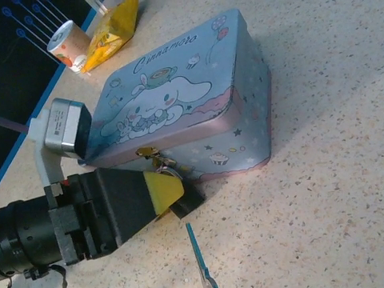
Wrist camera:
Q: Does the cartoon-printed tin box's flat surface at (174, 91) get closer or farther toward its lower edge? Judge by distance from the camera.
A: closer
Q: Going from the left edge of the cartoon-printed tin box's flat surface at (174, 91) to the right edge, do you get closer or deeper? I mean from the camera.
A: closer
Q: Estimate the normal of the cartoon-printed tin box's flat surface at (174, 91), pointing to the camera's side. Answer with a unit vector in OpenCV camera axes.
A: [-0.58, -0.53, -0.63]
